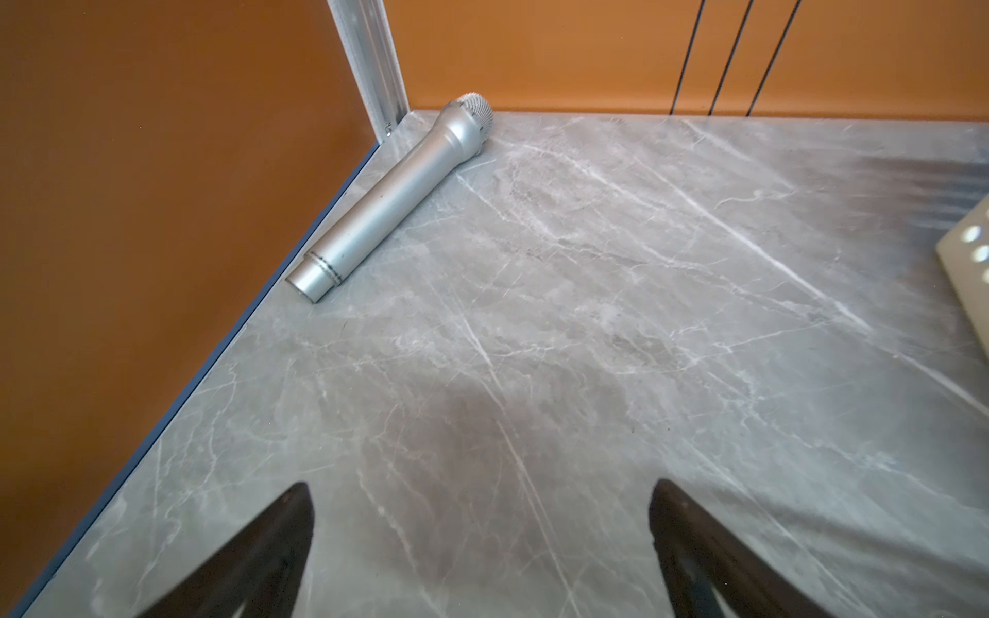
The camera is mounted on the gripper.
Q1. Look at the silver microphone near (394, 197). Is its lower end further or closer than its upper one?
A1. closer

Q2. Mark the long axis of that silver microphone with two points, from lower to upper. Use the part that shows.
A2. (300, 292) and (488, 102)

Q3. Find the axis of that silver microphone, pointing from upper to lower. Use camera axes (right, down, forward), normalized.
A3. (-0.54, 0.74, -0.40)

